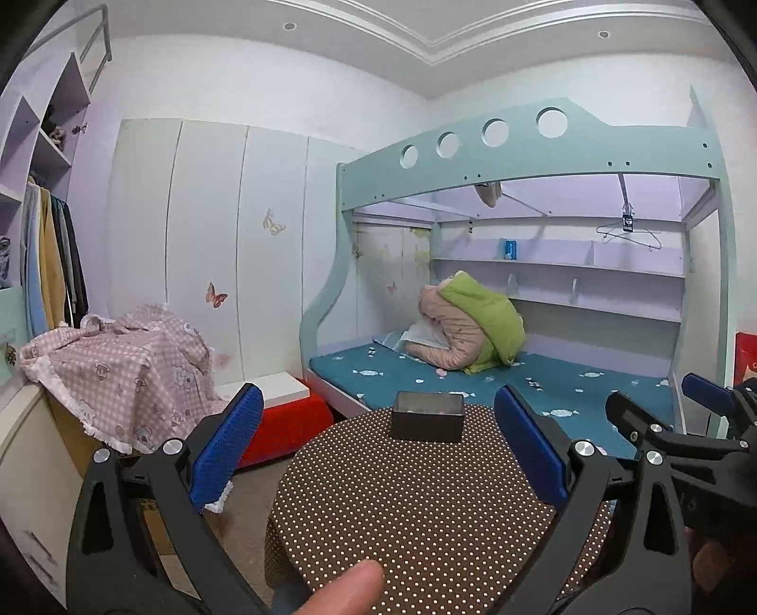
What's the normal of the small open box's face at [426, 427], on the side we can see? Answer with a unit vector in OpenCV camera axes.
x=-0.20, y=0.17, z=-0.96

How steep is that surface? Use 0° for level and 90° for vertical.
90 deg

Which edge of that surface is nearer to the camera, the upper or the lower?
upper

